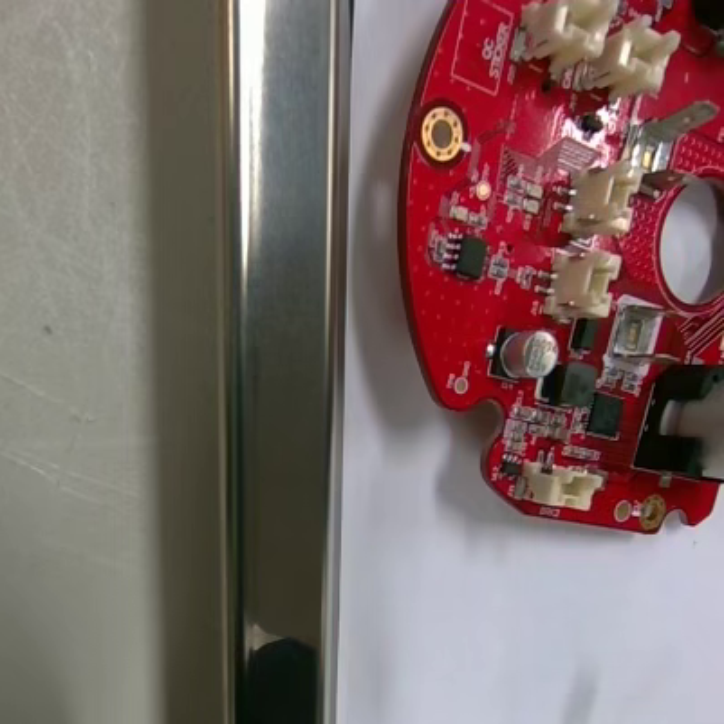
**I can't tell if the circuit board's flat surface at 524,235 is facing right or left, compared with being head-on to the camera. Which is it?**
right

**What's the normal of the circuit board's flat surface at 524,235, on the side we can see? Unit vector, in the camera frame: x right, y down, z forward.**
[0.41, -0.02, -0.91]

